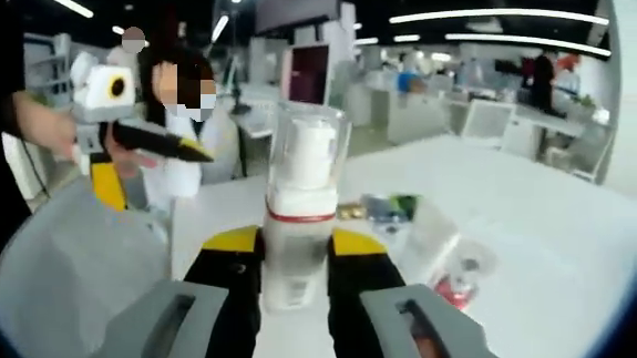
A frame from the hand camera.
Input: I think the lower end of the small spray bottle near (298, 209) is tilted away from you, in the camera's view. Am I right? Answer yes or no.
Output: Yes
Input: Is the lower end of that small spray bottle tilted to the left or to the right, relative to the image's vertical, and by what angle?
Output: Left by 7 degrees
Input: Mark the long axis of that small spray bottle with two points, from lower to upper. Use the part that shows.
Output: (285, 312) and (311, 104)
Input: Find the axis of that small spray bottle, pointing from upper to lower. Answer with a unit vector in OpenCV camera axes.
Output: (-0.13, 0.89, 0.44)
